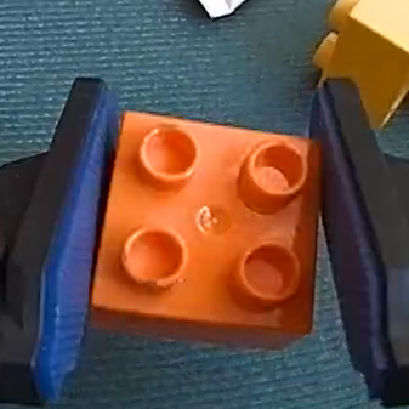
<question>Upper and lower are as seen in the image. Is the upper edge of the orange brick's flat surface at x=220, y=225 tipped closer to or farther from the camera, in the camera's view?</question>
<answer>Farther.</answer>
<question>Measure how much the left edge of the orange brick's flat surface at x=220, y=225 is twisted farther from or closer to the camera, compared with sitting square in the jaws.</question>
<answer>Closer by 5 degrees.</answer>
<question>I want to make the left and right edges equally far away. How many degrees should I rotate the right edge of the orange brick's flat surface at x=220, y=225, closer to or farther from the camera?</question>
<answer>Turn it closer to the camera by 6 degrees.</answer>
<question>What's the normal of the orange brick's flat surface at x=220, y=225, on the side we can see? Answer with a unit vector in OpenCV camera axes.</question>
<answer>[0.09, -0.24, -0.97]</answer>
